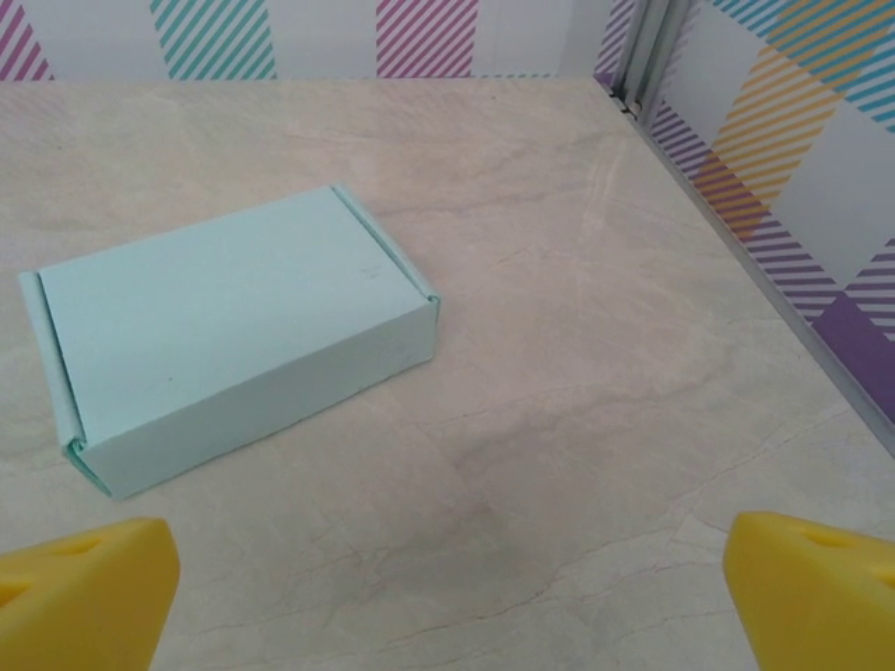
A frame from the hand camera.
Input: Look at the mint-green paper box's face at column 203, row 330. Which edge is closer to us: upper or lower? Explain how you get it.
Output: Normal (right, down, forward): [0.09, -0.64, -0.76]
Result: Lower
